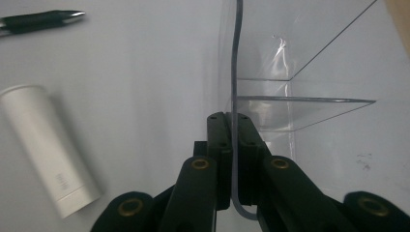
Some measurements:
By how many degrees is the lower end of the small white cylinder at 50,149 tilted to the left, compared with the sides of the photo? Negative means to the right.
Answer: -28
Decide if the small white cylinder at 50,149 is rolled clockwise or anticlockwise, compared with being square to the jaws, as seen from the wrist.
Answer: Anticlockwise
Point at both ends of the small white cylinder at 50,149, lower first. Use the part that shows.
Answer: 81,207 and 16,86
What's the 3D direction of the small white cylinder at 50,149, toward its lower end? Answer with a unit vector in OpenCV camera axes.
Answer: x=0.51, y=0.86, z=-0.07
